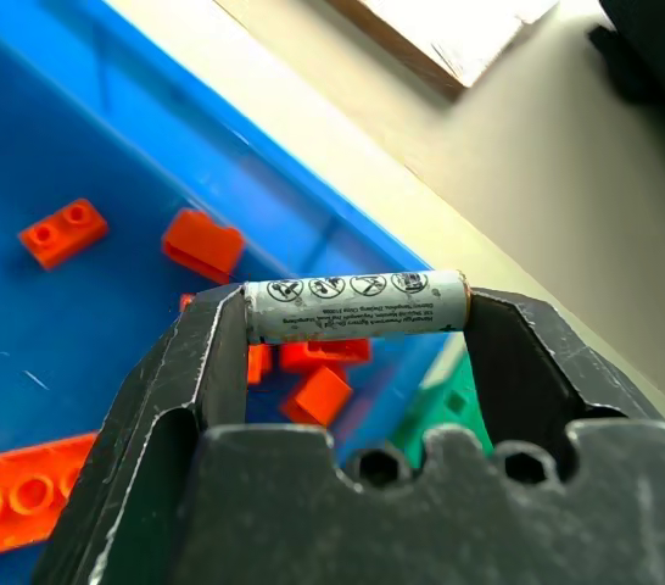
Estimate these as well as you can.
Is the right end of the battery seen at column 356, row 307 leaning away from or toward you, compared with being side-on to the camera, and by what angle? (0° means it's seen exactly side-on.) Away by 3 deg
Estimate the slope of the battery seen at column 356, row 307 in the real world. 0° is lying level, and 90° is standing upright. 19 deg
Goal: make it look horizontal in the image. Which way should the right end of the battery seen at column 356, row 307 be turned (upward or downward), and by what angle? Turn it down by 4 deg
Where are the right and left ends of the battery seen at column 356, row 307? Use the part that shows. column 471, row 299 and column 244, row 314
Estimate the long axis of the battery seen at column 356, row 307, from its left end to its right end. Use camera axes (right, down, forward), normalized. [1.00, -0.07, 0.00]
